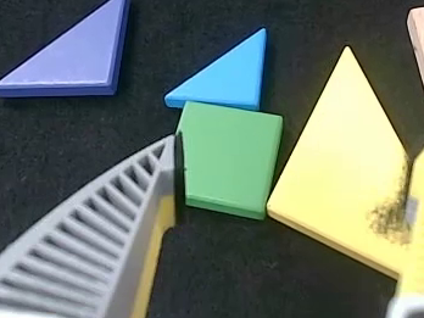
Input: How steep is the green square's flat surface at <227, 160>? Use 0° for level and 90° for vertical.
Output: 1 deg
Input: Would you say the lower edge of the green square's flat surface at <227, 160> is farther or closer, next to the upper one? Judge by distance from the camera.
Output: Closer
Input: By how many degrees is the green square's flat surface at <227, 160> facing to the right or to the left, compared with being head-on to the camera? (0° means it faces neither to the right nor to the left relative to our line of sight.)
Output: To the left by 5 deg
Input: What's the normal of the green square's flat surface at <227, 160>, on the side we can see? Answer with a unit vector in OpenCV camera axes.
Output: x=-0.11, y=-0.35, z=-0.93
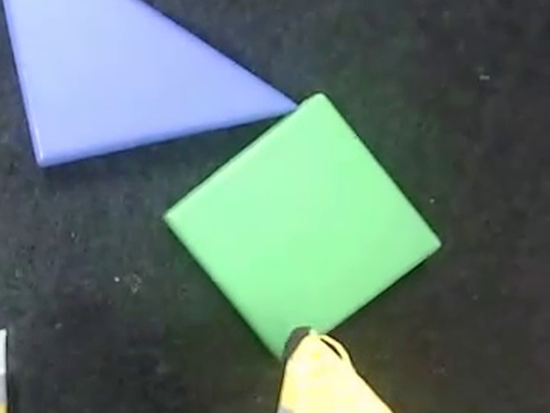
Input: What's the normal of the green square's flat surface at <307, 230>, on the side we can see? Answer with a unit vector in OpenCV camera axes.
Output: x=0.27, y=0.04, z=-0.96
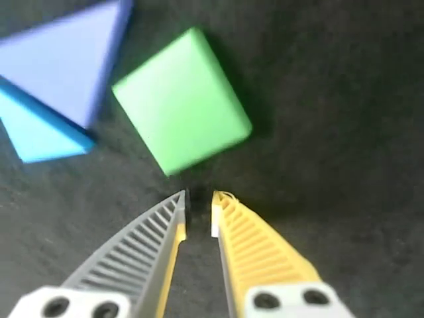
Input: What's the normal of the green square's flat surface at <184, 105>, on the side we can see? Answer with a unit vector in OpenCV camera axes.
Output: x=-0.26, y=0.39, z=-0.88
